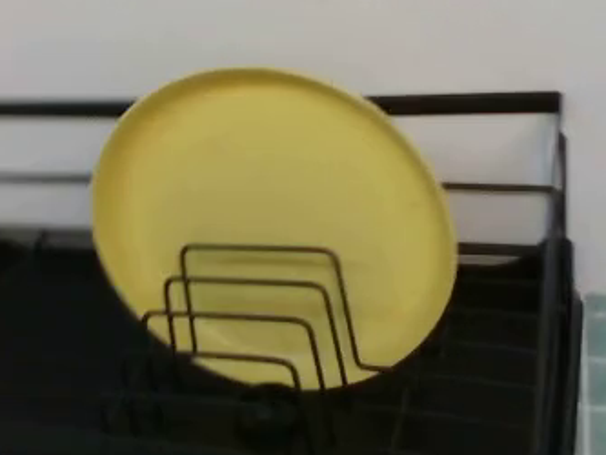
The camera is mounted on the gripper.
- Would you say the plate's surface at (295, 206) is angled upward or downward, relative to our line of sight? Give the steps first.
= Normal (right, down, forward): (-0.29, 0.28, -0.91)
Result: down
